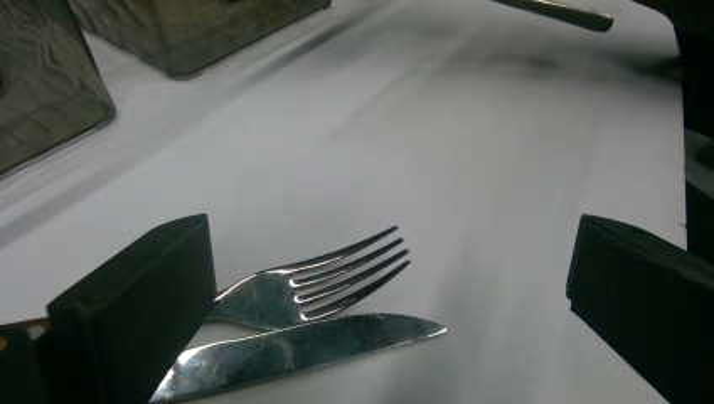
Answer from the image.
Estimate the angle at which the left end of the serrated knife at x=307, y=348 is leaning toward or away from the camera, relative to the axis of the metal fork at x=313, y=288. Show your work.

Ends: left x=150, y=382; right x=442, y=319
Axis, right to left (right, down, forward): [-0.96, 0.11, -0.27]
Other ends: left x=206, y=319; right x=410, y=260
Other axis, right to left: [-0.91, 0.20, -0.36]
Result: Away from the camera by 3 degrees.

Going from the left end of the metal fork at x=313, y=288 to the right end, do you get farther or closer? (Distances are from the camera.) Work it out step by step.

Ends: right x=410, y=260; left x=206, y=319
Axis, left to right (right, down, forward): [0.91, -0.20, 0.36]
Result: Farther.

